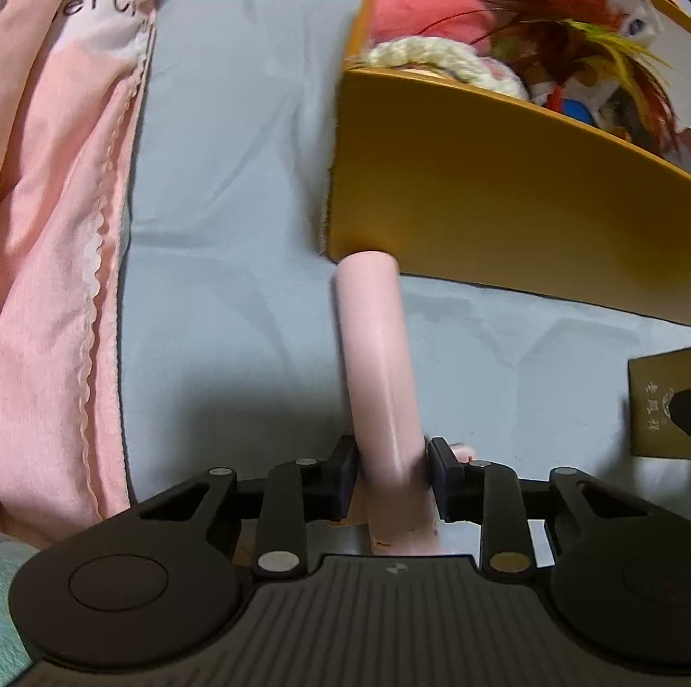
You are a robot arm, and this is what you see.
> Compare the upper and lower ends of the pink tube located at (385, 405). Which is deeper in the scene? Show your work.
Ends: upper (363, 252); lower (409, 557)
Axis, lower to upper (right, down, forward): [-0.12, -0.95, 0.29]
Result: Upper
